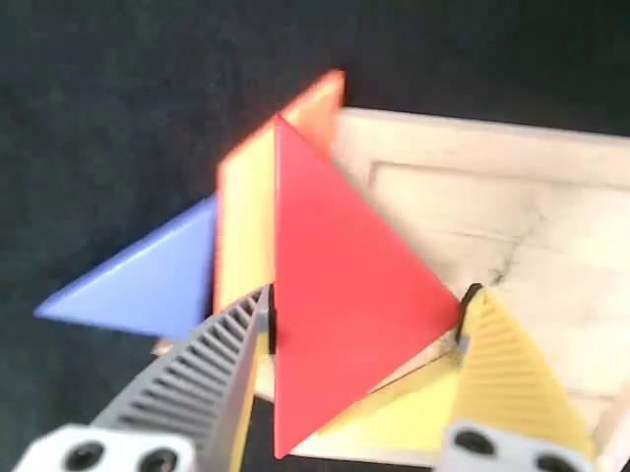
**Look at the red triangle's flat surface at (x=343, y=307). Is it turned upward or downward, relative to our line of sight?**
down

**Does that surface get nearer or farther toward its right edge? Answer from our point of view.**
farther

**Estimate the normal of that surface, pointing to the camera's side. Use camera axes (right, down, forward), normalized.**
(0.16, 0.38, -0.91)

